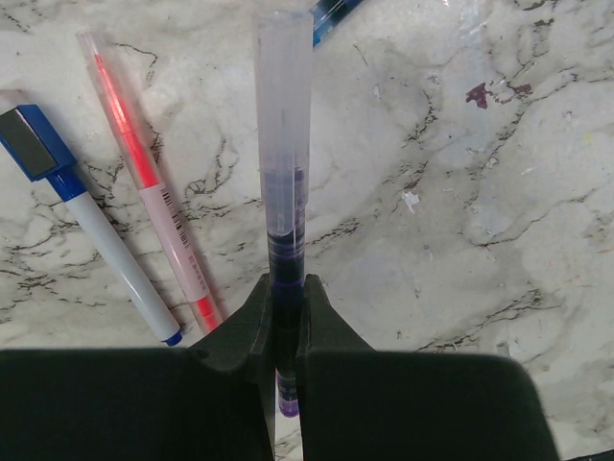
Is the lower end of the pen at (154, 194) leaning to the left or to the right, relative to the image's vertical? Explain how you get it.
Ends: lower (212, 329); upper (86, 31)
Result: right
